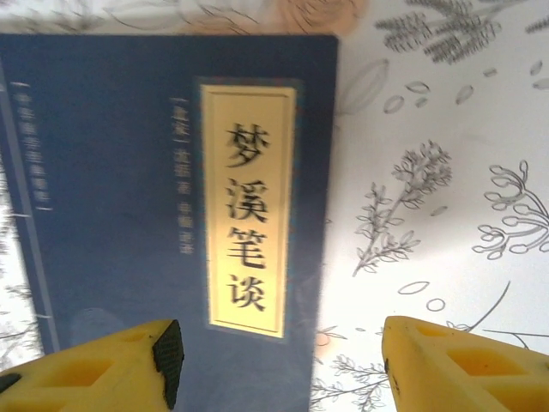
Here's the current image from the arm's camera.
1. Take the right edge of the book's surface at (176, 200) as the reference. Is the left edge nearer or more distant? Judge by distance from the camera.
more distant
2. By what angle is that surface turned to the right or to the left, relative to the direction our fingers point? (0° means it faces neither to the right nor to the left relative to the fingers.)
7 degrees left
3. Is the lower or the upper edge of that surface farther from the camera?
lower
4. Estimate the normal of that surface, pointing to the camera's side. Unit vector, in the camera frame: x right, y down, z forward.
[-0.12, 0.34, -0.93]
